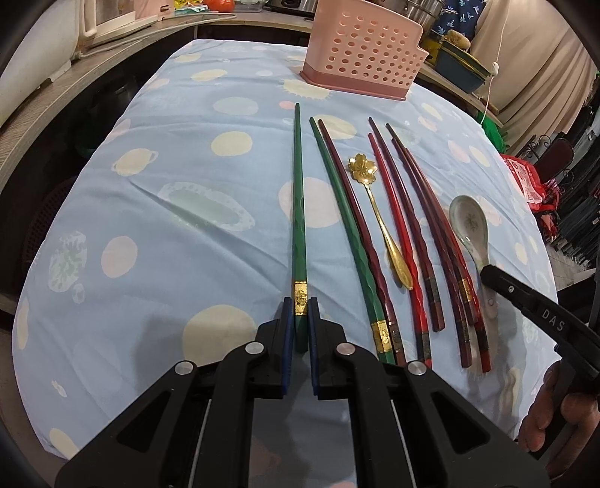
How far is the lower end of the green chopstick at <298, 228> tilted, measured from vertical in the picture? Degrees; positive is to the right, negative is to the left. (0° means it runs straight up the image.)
1
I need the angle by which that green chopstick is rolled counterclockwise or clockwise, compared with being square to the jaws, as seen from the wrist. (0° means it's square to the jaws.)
CCW by 1 deg.
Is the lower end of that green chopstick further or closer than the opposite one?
Closer.
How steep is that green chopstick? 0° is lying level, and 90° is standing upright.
1 deg.
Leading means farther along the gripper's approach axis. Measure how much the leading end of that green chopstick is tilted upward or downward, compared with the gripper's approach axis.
Up by 47 deg.
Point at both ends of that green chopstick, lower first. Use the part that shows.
<300, 353> and <297, 103>
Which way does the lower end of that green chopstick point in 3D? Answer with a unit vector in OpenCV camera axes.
x=0.01, y=0.88, z=-0.47
